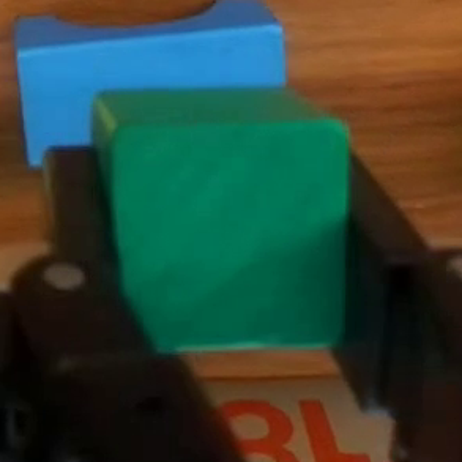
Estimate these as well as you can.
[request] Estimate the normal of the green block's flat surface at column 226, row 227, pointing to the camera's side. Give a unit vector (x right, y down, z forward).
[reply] x=0.19, y=0.13, z=-0.97
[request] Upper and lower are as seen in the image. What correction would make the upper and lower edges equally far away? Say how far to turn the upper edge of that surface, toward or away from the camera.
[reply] Turn it 8 deg away from the camera.
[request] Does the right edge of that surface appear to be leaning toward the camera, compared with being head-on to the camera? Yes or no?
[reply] No.
